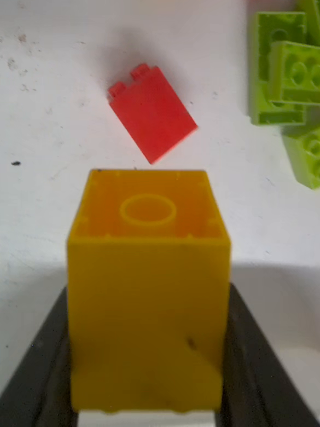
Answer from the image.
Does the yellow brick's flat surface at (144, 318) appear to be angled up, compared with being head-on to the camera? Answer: No
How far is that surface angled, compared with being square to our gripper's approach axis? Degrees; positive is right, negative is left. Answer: 0
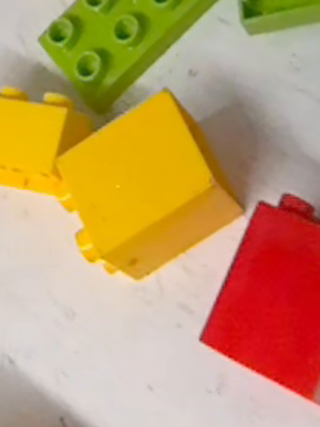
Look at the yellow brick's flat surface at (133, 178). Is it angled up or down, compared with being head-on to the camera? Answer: Up
